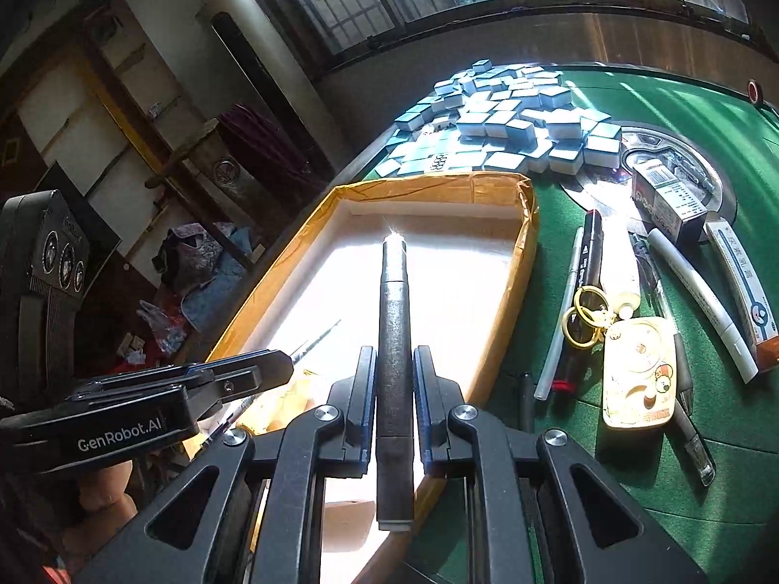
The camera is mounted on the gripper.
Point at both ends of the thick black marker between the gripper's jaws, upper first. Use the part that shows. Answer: (393, 232) and (395, 531)
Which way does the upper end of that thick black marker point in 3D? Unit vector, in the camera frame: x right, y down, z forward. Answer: x=0.00, y=-0.76, z=0.65
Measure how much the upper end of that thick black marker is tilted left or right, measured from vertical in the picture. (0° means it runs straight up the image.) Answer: 0 deg
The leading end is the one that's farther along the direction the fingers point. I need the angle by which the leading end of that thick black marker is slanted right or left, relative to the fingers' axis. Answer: 0 deg
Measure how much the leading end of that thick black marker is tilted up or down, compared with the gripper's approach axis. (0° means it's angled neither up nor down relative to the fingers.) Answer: up by 32 deg
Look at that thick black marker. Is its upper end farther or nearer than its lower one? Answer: farther
